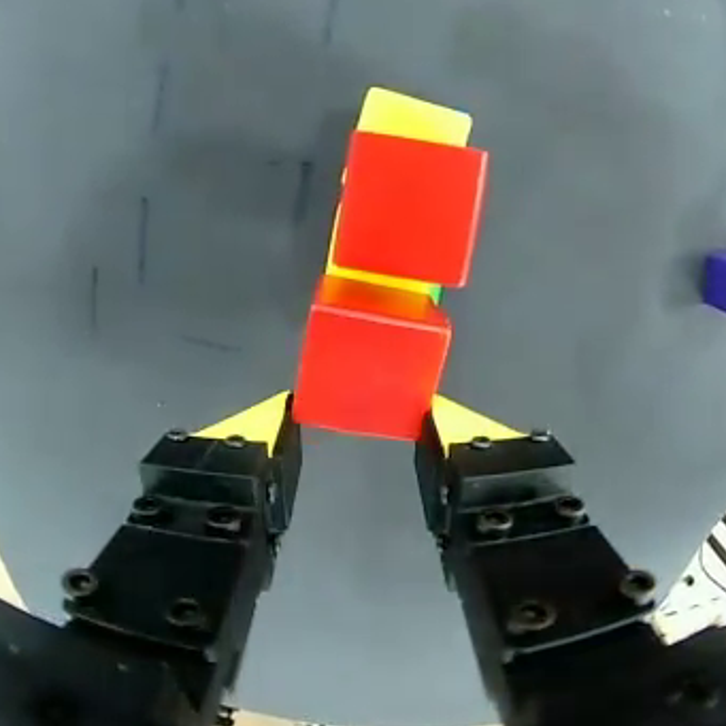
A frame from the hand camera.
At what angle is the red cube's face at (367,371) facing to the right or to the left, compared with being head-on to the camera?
0 degrees
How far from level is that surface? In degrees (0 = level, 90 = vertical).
2 degrees
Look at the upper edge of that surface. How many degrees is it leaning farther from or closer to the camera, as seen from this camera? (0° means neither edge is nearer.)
Closer to the camera by 25 degrees
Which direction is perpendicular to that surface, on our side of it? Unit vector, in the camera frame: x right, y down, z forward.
x=-0.02, y=0.40, z=-0.91
